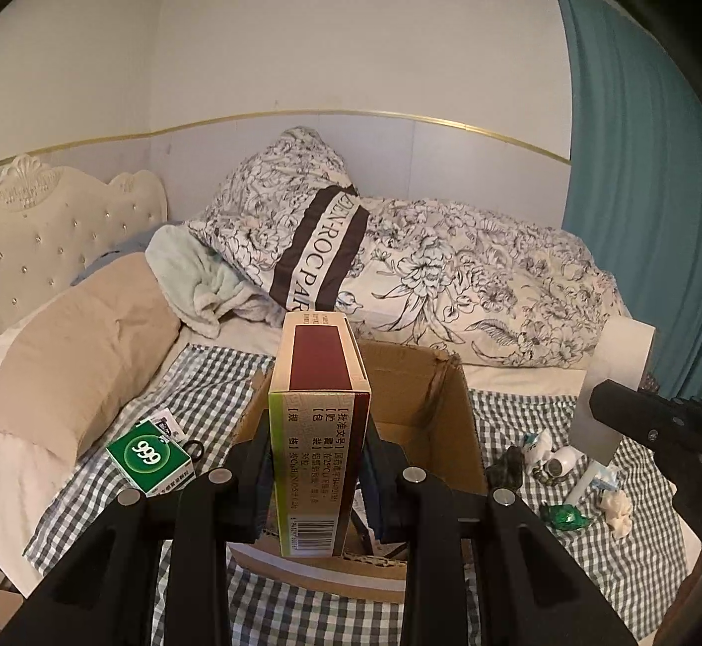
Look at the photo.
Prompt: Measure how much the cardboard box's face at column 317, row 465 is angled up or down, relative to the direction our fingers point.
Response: Down by 8 deg.

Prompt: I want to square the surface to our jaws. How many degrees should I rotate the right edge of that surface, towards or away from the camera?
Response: 0 deg.

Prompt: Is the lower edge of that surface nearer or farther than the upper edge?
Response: Farther.

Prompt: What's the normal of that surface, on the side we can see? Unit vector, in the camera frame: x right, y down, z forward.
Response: (0.11, 0.33, -0.94)

